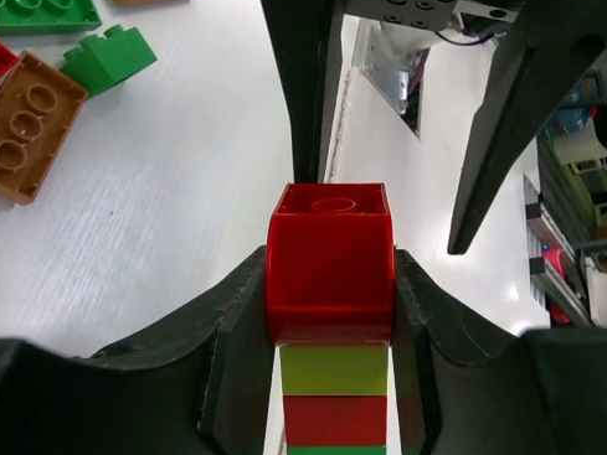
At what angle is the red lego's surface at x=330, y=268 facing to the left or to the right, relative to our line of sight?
left by 4 degrees
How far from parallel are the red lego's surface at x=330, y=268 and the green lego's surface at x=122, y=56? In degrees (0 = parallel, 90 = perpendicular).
55 degrees
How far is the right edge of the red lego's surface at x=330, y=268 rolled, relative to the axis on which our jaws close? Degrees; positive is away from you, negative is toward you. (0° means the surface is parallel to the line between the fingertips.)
-1
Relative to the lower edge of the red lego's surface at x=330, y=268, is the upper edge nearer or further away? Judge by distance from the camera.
further away
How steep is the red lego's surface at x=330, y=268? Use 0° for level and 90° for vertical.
54 degrees
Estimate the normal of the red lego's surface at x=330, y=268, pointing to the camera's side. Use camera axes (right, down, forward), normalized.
(-0.11, -0.27, -0.96)
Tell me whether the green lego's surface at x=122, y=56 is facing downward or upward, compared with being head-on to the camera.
up
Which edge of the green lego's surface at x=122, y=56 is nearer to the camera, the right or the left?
left
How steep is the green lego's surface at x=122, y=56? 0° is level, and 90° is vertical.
2 degrees
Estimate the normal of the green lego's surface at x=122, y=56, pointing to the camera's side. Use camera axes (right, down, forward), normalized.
(0.75, -0.16, -0.64)
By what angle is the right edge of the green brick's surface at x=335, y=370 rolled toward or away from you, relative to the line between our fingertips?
0 degrees
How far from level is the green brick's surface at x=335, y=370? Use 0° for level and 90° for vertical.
64 degrees
